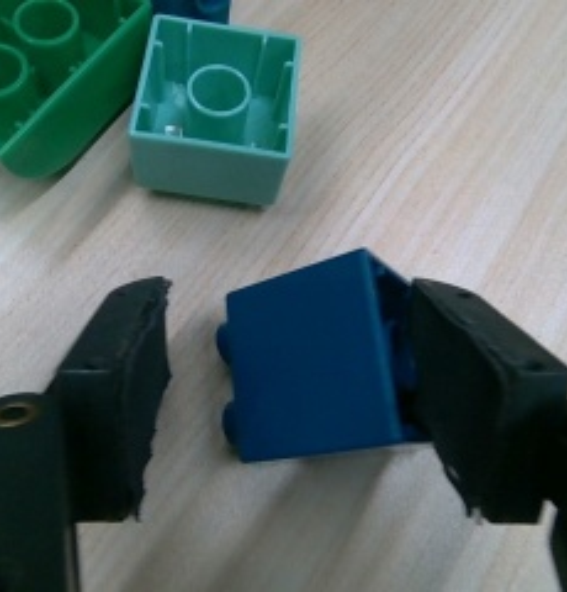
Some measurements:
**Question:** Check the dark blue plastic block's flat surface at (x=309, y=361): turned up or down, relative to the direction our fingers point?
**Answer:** up

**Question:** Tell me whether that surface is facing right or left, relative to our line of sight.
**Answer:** left

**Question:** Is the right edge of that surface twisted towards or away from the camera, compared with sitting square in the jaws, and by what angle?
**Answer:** 37° towards

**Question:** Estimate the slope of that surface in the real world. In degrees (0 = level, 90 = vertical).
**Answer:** 45°

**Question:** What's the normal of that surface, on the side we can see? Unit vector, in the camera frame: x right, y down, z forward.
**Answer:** (-0.53, -0.10, -0.84)

